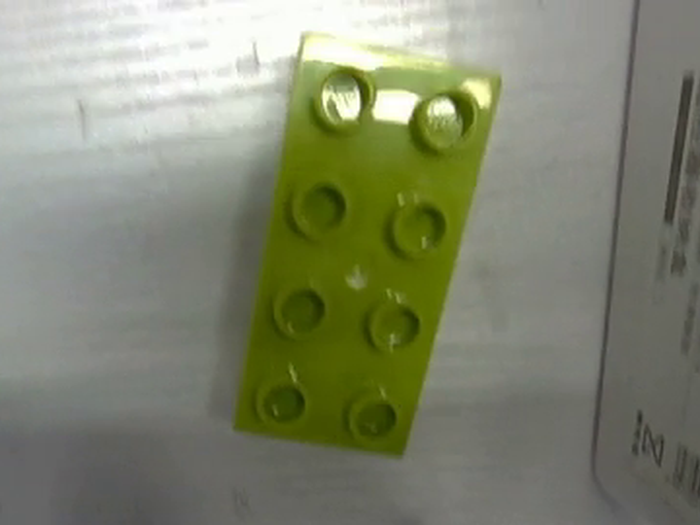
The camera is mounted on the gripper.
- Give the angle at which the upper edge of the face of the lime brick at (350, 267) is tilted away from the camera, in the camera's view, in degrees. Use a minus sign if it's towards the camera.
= -8
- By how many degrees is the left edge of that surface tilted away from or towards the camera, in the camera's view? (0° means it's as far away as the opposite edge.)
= Towards by 7°.
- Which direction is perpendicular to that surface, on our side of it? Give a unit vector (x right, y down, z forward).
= x=0.11, y=0.13, z=-0.98
